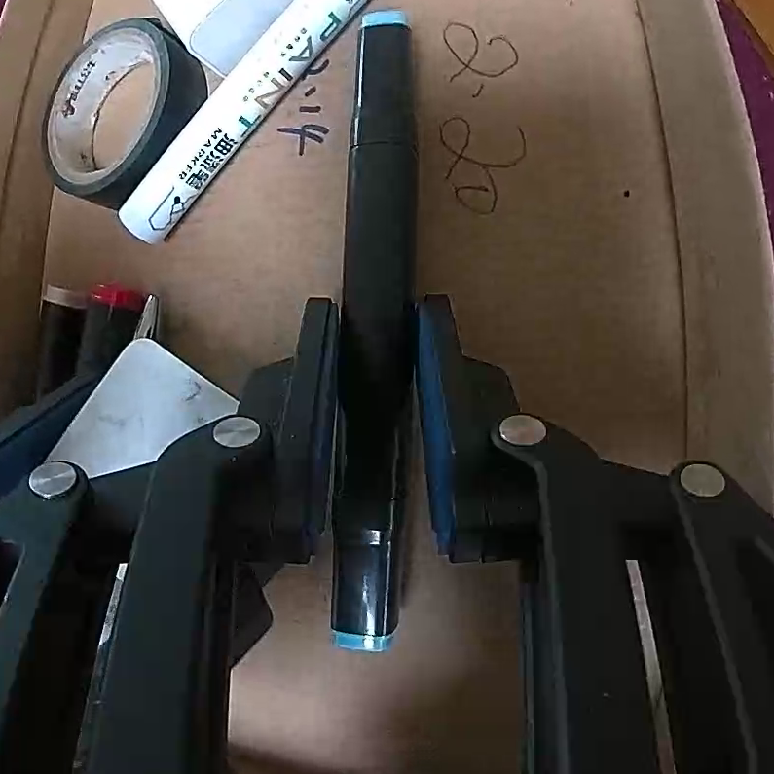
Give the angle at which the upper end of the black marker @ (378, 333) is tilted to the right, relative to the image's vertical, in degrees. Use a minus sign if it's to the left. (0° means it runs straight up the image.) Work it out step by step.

Ends: upper (388, 11); lower (364, 650)
Result: 2

